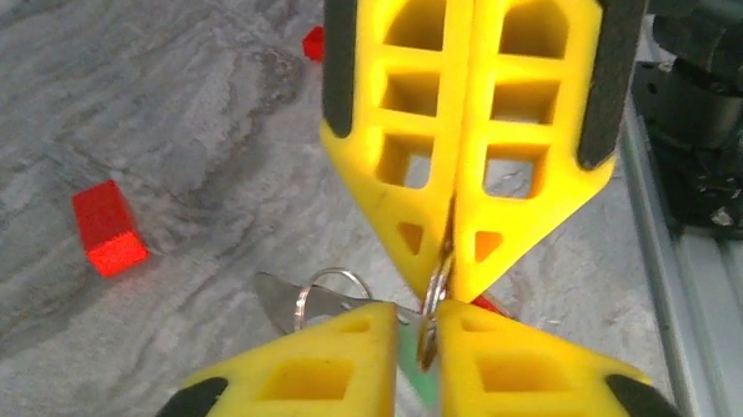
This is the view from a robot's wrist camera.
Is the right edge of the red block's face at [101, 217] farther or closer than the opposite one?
closer

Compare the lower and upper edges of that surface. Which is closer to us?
lower

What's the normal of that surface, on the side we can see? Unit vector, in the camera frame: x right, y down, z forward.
[-0.08, -0.63, -0.78]

